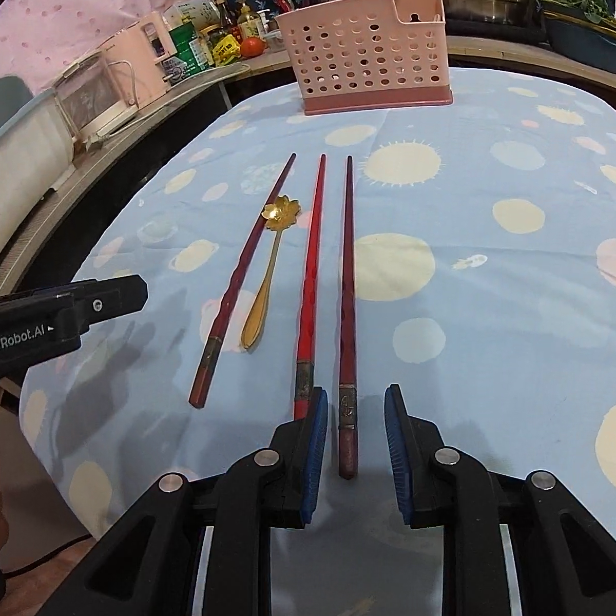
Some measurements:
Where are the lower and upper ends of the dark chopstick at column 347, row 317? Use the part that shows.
column 347, row 479 and column 349, row 156
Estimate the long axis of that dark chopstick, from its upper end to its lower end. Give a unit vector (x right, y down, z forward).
x=-0.08, y=0.81, z=-0.58
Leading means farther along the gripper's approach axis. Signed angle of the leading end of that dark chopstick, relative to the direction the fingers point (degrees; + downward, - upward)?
-41
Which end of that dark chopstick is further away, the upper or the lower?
the upper end
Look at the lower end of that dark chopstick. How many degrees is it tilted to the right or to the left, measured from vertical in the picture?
0 degrees
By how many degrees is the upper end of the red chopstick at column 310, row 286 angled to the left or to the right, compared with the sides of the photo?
4 degrees to the right
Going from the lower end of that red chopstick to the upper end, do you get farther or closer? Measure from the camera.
farther
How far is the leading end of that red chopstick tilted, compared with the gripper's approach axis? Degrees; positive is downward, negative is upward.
-41
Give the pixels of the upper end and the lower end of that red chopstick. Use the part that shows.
column 323, row 154 and column 302, row 420
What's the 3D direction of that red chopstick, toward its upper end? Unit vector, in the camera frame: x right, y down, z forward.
x=0.06, y=-0.80, z=0.59
